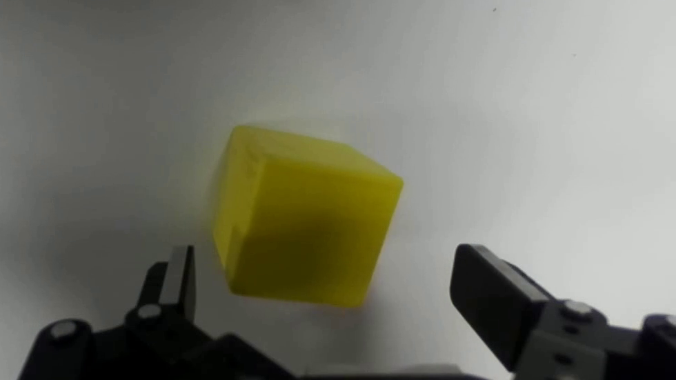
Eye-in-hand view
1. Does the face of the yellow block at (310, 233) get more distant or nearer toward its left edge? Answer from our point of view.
Nearer.
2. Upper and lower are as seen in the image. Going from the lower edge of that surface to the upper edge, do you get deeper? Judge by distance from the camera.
No.
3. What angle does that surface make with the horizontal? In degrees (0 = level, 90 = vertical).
1 deg.
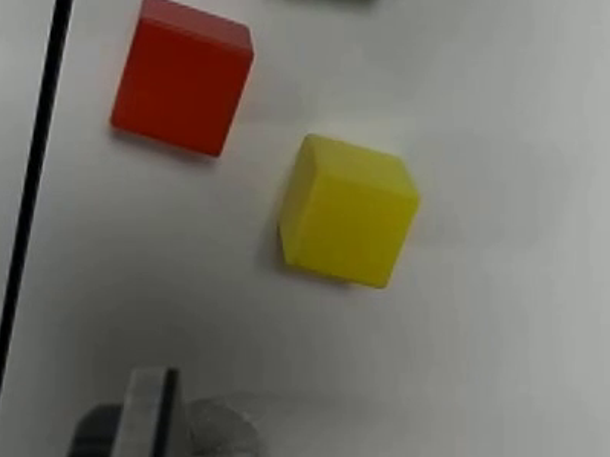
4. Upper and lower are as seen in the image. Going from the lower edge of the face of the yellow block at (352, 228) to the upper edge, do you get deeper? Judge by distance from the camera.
No.
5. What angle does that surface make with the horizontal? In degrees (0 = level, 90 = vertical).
1 deg.
